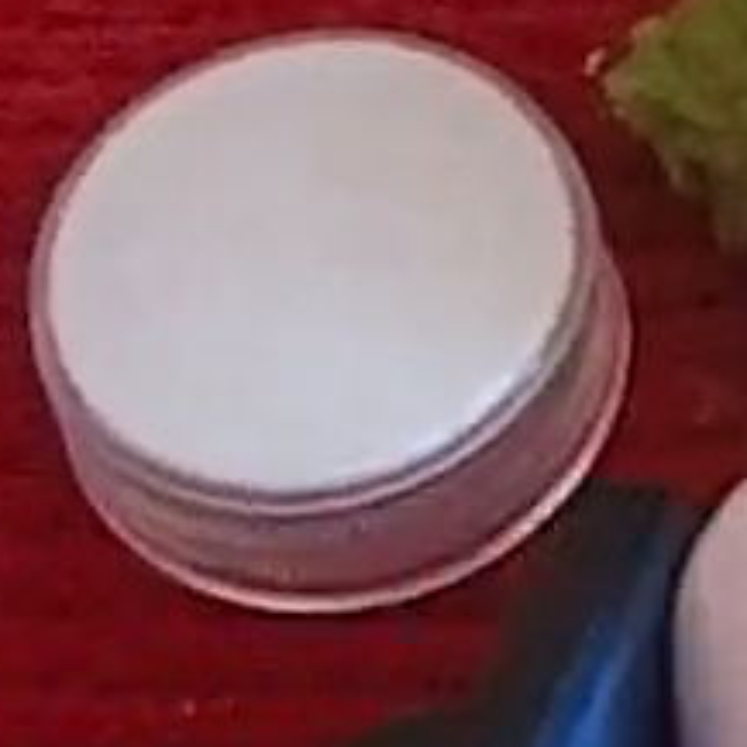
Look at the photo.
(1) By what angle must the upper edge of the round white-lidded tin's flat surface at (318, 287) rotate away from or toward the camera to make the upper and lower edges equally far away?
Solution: Turn it toward the camera by 36 degrees.
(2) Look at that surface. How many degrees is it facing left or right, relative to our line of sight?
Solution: Left by 13 degrees.
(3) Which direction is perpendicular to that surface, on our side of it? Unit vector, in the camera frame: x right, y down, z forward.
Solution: x=-0.17, y=-0.55, z=-0.82
